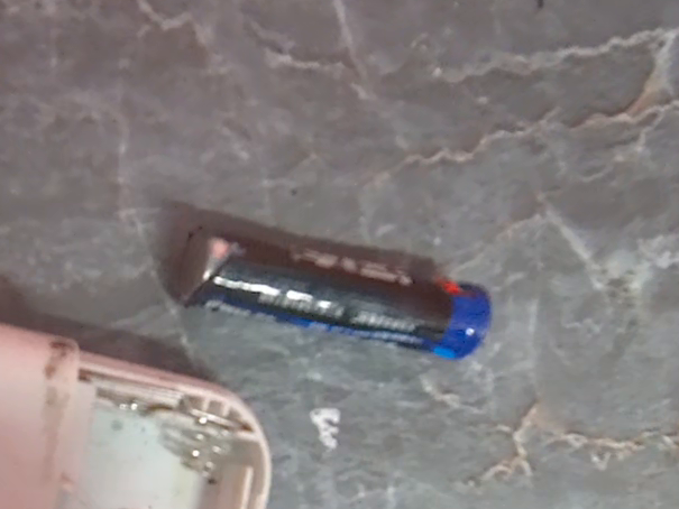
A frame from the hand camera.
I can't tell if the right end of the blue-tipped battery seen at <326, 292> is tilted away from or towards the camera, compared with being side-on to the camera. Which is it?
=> away
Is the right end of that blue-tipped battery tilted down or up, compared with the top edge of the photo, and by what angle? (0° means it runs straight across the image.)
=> down by 13 degrees
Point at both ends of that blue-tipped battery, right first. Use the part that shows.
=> <488, 329> and <180, 259>
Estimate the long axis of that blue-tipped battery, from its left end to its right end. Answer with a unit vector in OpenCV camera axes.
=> x=0.84, y=0.24, z=0.49
